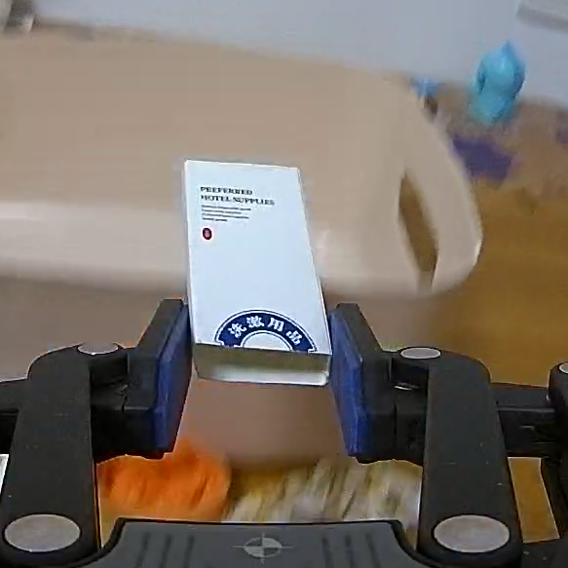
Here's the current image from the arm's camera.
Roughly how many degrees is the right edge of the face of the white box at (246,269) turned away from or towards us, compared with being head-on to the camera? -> 3° away from us
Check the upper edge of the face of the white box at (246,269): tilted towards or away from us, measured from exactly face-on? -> Away from us
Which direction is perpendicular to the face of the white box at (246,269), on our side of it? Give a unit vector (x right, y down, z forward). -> [0.08, -0.69, -0.72]
